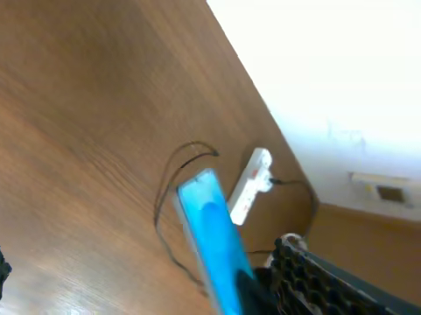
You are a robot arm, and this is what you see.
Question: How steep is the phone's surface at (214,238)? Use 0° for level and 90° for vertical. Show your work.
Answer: Normal (right, down, forward): (0.75, -0.25, -0.61)
Up: (0.76, 0.11, -0.64)
Result: 20°

